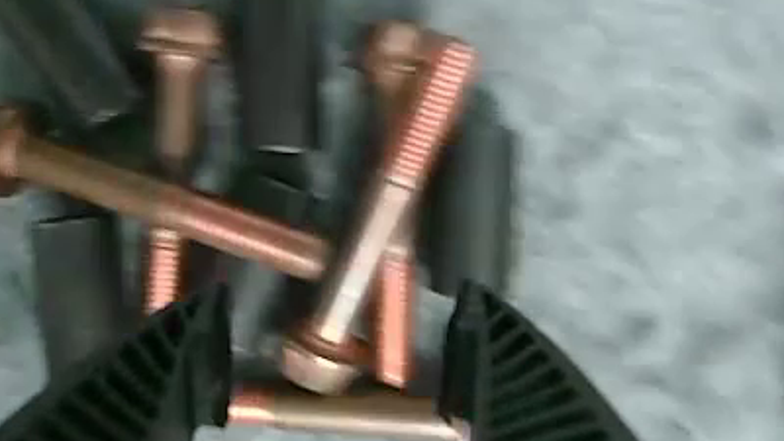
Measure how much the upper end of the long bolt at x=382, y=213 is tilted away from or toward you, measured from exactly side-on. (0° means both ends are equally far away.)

6 degrees toward.

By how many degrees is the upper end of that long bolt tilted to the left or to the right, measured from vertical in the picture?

25 degrees right.

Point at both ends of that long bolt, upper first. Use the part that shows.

x=463, y=43 and x=300, y=386

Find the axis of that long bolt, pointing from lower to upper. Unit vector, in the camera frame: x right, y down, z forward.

(0.43, -0.90, -0.10)

